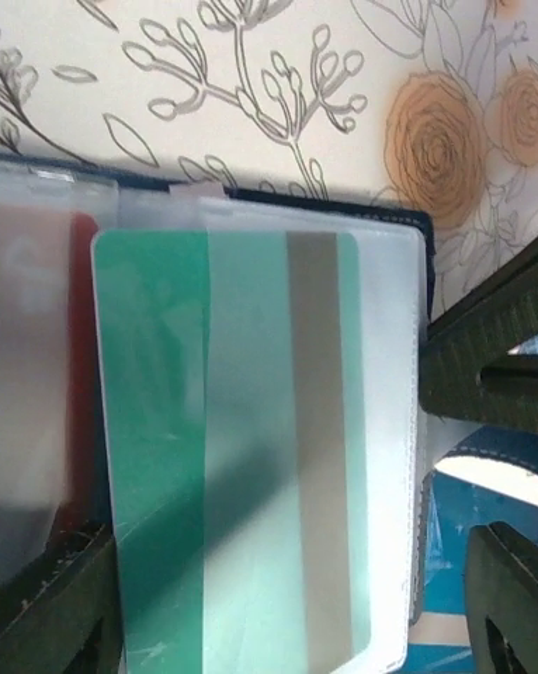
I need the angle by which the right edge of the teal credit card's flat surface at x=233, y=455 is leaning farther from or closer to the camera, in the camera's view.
33° farther.
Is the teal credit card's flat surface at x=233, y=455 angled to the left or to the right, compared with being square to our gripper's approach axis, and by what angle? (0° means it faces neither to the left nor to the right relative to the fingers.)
40° right.
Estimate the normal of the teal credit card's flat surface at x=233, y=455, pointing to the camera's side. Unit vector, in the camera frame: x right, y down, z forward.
x=0.58, y=0.05, z=-0.82
